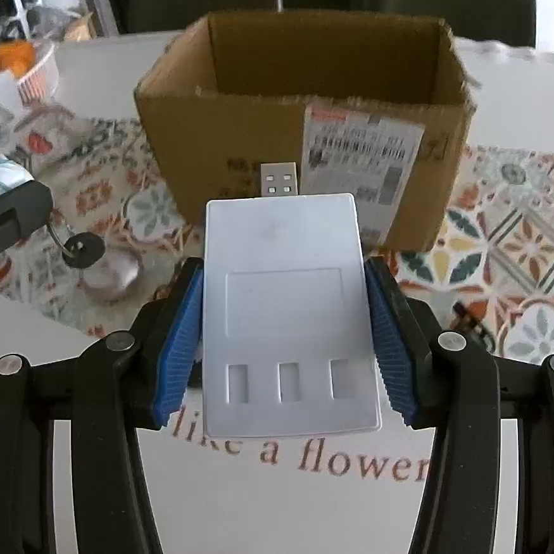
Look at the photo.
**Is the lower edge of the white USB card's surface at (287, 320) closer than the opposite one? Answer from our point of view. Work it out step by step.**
Normal (right, down, forward): x=-0.05, y=-0.32, z=-0.95
Result: yes

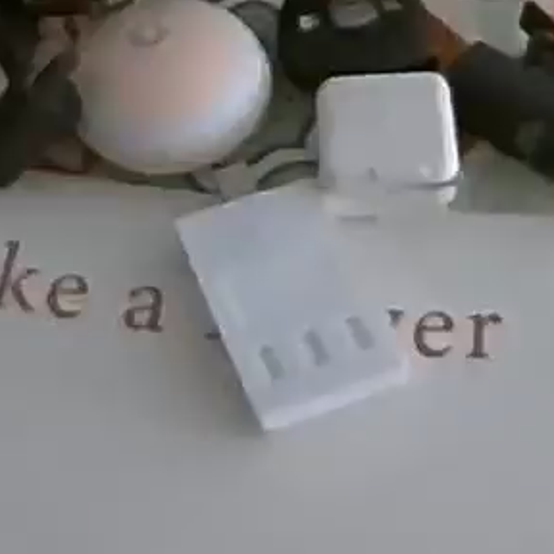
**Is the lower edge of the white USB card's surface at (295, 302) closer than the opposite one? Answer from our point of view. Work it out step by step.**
Normal (right, down, forward): x=-0.02, y=-0.44, z=-0.90
Result: yes

